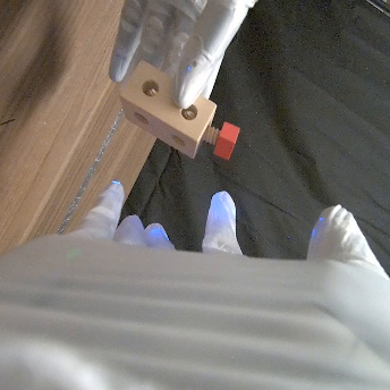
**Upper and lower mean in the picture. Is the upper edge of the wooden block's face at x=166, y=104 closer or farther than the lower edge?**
farther

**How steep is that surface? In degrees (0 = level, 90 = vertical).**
87°

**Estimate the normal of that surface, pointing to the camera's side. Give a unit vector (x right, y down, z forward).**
(0.09, -0.22, -0.97)

